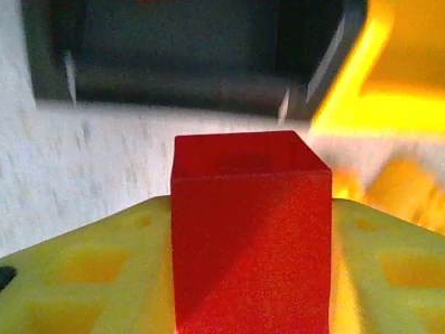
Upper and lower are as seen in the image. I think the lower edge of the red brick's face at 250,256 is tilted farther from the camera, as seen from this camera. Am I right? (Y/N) Y
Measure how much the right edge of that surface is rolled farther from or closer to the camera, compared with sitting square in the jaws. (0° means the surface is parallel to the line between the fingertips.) 9 deg farther from the camera.
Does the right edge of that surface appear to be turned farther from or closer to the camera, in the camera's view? Farther from the camera.
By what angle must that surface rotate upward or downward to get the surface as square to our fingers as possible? Turn it 25 deg downward.
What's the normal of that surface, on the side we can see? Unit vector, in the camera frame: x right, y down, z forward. [0.09, 0.25, -0.96]
